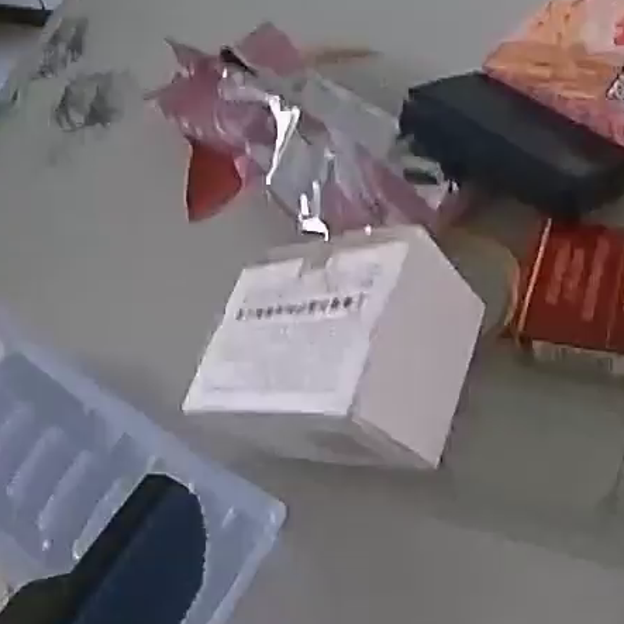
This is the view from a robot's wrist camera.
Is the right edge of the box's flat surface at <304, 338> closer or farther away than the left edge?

Closer.

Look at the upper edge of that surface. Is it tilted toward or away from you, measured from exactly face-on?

Away.

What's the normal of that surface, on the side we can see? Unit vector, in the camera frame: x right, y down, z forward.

x=-0.67, y=-0.48, z=-0.56

